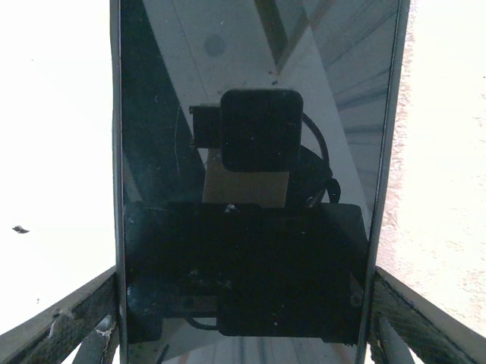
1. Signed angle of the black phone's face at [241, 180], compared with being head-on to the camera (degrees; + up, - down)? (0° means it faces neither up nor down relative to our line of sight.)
-5
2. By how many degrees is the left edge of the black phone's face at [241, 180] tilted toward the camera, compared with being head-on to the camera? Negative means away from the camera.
0
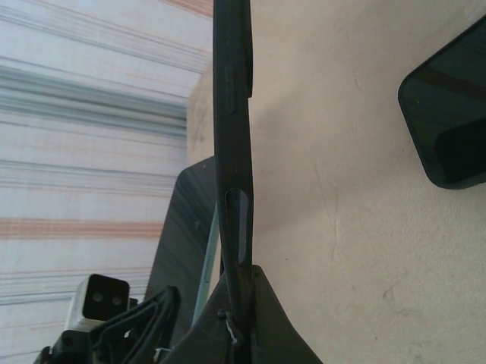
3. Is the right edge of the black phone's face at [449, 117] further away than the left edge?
no
